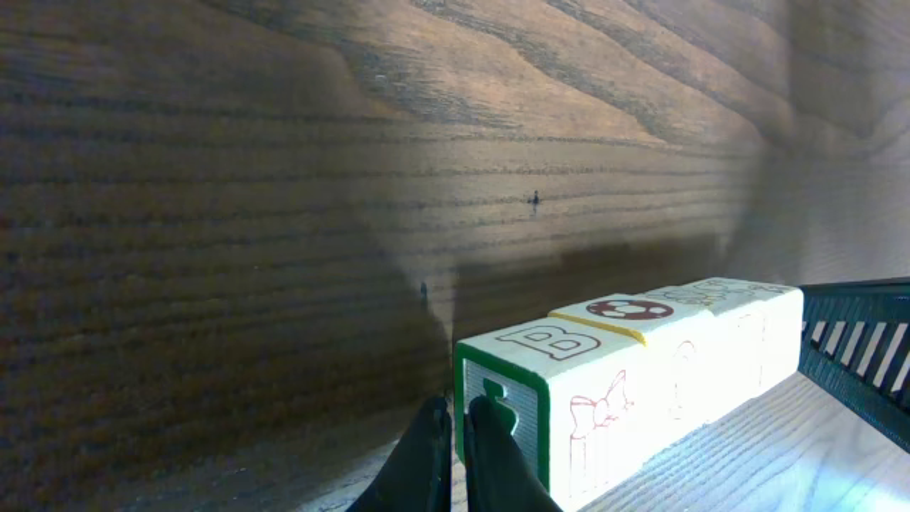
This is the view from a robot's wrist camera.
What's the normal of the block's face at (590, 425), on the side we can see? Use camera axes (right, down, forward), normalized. x=0.55, y=0.10, z=-0.83
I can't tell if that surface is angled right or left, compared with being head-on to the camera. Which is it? Right.
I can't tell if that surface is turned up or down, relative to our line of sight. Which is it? Down.
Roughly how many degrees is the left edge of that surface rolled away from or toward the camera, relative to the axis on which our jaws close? Toward by 34°.
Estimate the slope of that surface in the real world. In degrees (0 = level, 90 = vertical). 3°.
